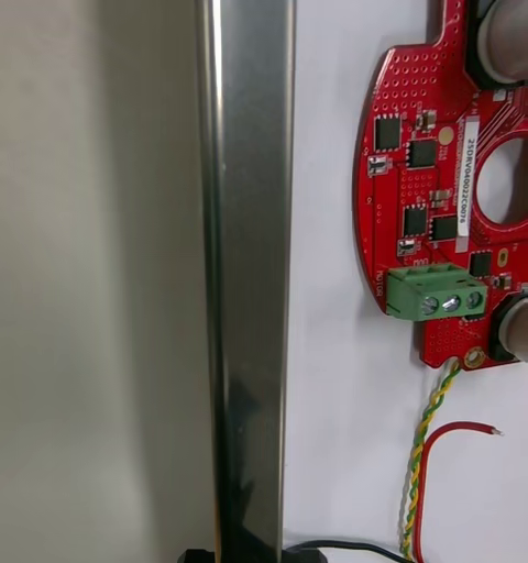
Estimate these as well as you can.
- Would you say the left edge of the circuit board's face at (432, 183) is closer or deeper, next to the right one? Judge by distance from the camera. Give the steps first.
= Normal (right, down, forward): [0.31, 0.20, -0.93]
Result: closer
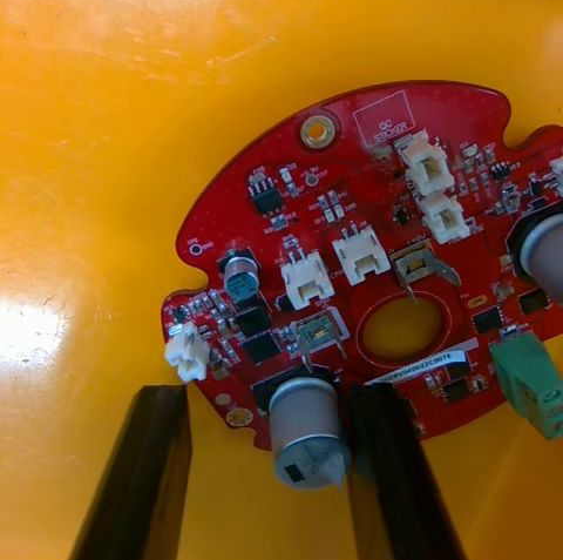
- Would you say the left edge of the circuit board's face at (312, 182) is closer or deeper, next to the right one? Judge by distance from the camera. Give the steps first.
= Normal (right, down, forward): [0.10, 0.58, -0.81]
Result: closer
